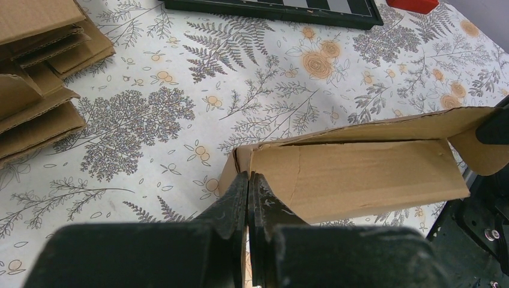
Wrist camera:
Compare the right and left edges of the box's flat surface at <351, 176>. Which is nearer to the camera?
the left edge

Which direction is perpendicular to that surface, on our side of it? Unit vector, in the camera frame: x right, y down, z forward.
x=0.26, y=-0.19, z=-0.95

